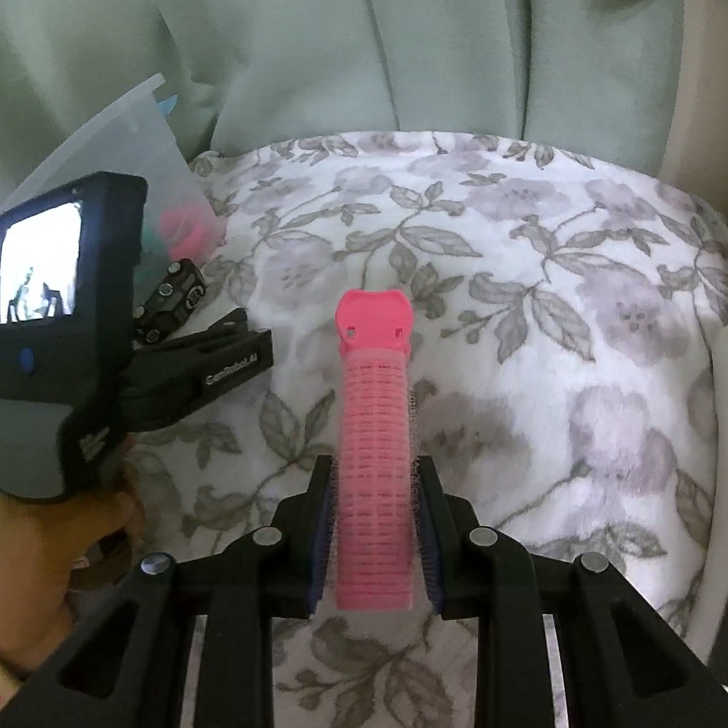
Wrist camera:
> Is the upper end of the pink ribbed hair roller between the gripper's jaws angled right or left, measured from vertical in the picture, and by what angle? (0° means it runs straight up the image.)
1 degree right
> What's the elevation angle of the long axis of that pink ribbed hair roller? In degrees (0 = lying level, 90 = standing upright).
3 degrees
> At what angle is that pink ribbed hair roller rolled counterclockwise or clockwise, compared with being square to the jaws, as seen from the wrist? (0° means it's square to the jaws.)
2 degrees clockwise
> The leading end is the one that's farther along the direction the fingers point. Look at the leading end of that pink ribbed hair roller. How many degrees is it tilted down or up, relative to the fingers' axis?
48 degrees up
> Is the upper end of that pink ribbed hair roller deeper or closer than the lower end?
deeper
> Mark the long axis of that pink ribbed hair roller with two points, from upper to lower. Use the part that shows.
x=377, y=289 and x=370, y=611
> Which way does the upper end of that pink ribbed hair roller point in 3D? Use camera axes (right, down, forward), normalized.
[0.03, -0.88, 0.47]
